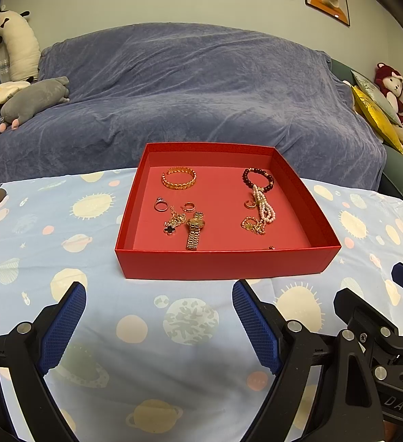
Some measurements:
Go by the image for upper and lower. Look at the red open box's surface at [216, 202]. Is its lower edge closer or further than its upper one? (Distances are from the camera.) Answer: closer
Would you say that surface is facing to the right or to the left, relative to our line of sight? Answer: right
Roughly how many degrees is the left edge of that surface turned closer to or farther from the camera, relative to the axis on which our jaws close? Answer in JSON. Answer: {"direction": "farther", "degrees": 4}
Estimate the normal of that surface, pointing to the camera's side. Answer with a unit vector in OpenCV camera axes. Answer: (0.08, -0.71, -0.70)
